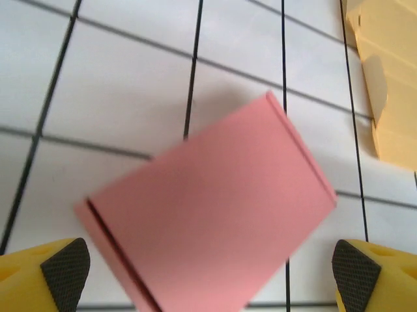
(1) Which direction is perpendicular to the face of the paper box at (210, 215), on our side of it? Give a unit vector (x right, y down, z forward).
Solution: (0.38, -0.26, -0.89)
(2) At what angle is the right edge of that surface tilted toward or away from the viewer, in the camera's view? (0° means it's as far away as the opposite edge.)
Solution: 23 degrees away from the viewer
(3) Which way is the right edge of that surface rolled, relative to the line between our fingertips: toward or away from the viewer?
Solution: away from the viewer
